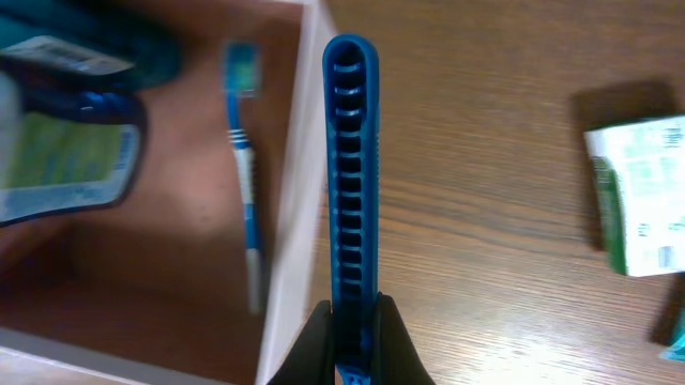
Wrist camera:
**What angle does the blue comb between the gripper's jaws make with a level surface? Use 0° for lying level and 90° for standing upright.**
8 deg

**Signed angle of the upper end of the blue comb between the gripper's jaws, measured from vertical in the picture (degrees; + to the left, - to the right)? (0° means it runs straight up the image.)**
0

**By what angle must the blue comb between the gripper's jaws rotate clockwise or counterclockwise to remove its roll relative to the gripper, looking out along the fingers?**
turn it 1 deg clockwise

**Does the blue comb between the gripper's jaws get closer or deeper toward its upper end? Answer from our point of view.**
closer

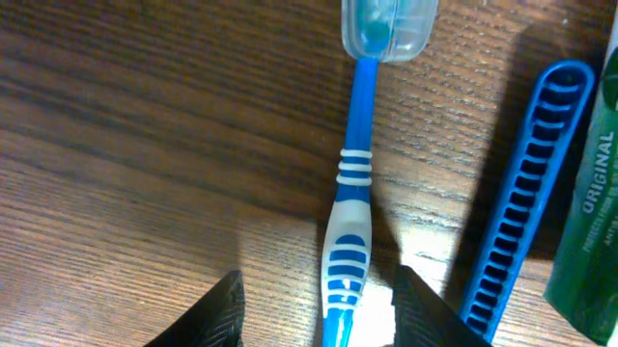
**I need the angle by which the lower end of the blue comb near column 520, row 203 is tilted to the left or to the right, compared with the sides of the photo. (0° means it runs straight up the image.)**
21 deg to the left

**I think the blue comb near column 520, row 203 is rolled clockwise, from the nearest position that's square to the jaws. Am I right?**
yep

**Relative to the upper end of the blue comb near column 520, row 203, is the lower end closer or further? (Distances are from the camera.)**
further

